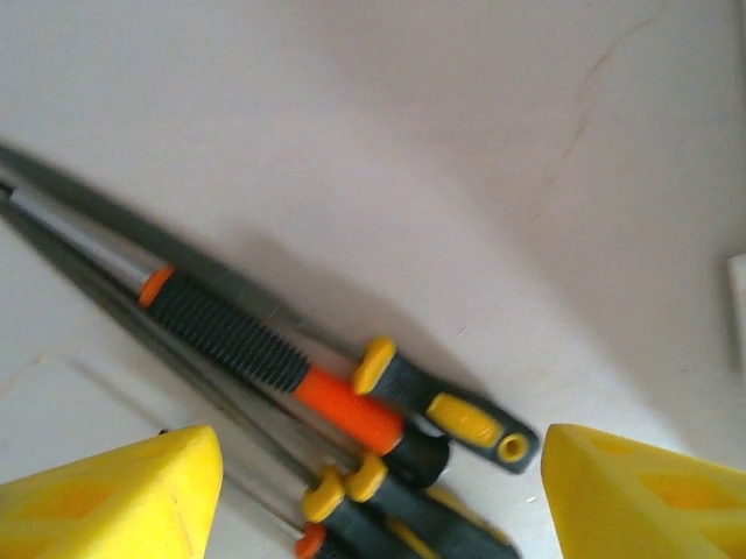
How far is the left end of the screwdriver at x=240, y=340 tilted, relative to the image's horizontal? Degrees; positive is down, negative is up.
-33
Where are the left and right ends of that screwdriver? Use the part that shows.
x=1, y=182 and x=442, y=471
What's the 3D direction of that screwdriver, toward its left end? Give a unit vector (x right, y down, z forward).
x=-0.81, y=-0.57, z=-0.12
